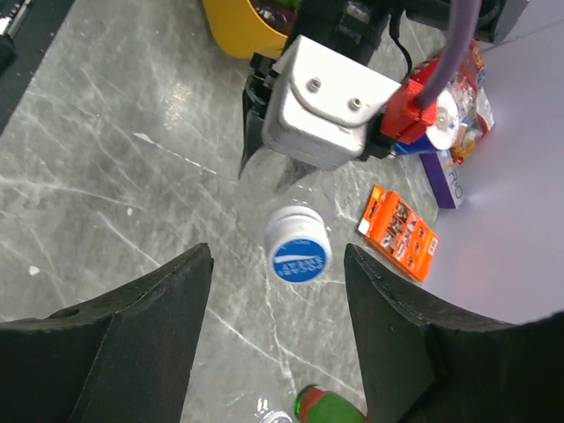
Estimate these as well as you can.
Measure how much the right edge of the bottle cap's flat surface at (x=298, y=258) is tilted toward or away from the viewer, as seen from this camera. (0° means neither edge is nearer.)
6° away from the viewer.
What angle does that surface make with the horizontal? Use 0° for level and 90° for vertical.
42°.
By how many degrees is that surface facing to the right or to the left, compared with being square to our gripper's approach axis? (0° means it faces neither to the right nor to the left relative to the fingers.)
4° to the right.
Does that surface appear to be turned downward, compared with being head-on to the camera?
Yes.
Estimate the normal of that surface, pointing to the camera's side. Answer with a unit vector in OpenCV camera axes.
(0.05, 0.53, -0.84)
